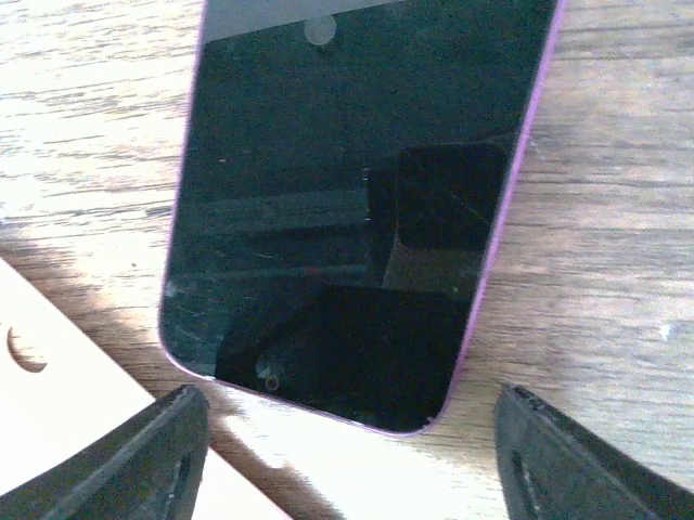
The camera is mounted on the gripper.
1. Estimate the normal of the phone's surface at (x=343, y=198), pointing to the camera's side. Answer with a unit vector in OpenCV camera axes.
[-0.18, 0.12, -0.98]
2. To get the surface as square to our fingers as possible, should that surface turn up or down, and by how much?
turn it down by 18°
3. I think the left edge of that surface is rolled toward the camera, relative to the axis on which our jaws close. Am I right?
no
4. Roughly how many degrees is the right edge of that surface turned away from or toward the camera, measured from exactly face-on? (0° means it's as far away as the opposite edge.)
toward by 11°
